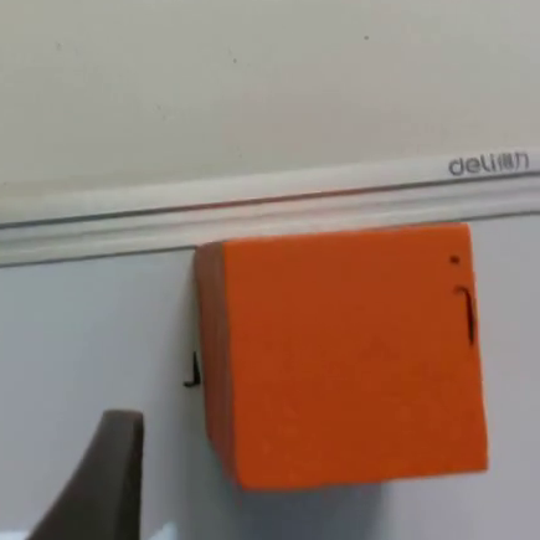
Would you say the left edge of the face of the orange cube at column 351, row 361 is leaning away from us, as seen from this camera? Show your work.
Normal (right, down, forward): [0.20, -0.08, -0.98]
Result: No.
